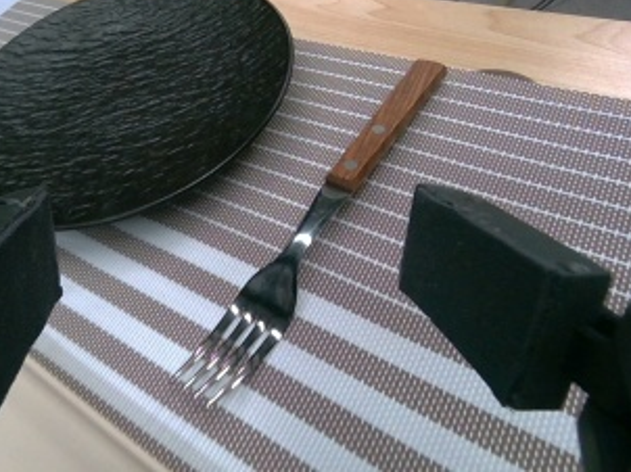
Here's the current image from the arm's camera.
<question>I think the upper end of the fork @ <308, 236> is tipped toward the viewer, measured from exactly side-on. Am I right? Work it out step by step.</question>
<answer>Ends: upper <427, 58>; lower <199, 399>
Axis, lower to upper (right, down, forward): x=0.51, y=-0.79, z=0.33
Result: No.</answer>
